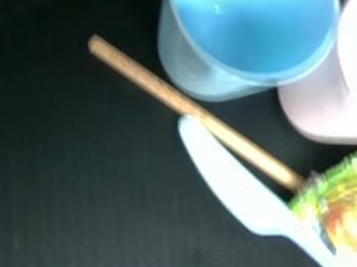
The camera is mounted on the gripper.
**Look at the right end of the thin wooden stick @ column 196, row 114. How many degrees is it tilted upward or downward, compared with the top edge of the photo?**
Downward by 34 degrees.

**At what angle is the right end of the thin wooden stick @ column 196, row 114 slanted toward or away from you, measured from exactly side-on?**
Away from me by 4 degrees.

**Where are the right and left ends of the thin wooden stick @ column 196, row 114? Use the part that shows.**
column 301, row 186 and column 89, row 40

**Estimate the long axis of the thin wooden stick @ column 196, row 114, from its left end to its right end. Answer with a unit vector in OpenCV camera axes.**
[0.82, 0.56, 0.06]

